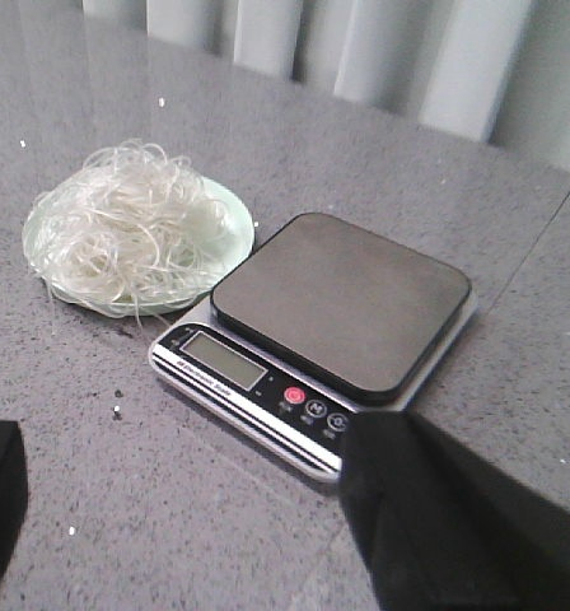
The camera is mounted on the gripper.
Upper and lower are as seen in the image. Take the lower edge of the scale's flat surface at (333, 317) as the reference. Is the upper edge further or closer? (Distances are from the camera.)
further
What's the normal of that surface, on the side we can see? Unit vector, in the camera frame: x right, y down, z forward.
(0.12, -0.72, -0.69)
